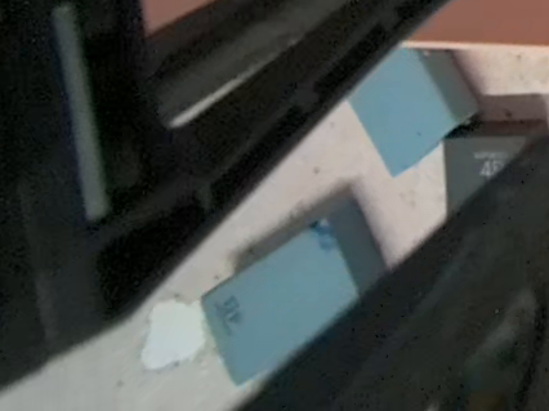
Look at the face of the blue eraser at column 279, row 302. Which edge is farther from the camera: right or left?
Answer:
left
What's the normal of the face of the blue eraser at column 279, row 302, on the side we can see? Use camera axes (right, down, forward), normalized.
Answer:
[-0.64, 0.37, -0.68]
